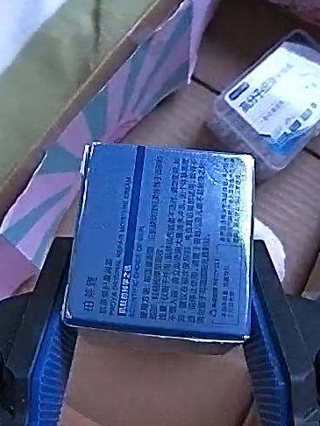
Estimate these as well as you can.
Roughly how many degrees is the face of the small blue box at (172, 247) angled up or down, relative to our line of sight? 15 degrees up
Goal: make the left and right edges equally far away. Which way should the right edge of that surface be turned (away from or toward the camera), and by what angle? Turn it 3 degrees toward the camera
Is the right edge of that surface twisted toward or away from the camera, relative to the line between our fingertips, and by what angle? 1 degree away from the camera
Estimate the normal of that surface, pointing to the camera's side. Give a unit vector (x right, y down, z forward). [0.03, -0.33, -0.95]
